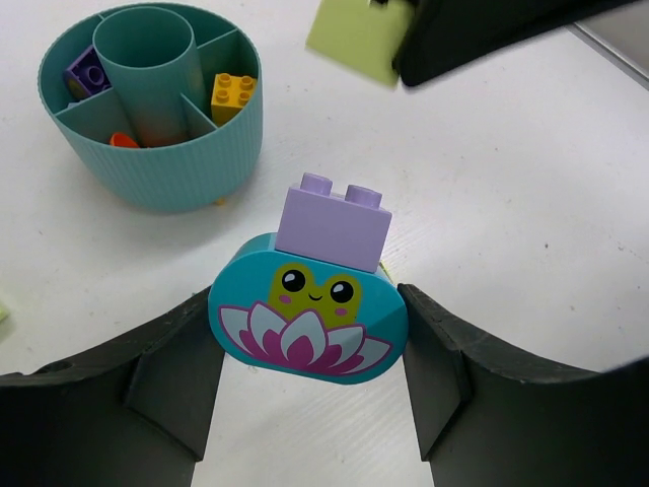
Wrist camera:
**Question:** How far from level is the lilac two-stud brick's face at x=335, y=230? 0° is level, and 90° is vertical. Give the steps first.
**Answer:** Normal (right, down, forward): (0.03, 0.23, -0.97)
Up: (0.10, -0.46, -0.88)
Result: 41 deg

